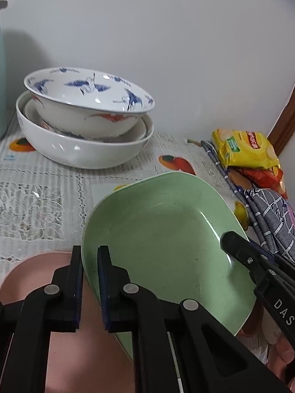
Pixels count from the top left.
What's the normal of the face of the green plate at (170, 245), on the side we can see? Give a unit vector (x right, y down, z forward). (0.39, -0.43, -0.82)
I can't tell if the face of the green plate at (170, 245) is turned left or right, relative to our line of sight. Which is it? right
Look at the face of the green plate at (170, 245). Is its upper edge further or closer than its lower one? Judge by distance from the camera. further
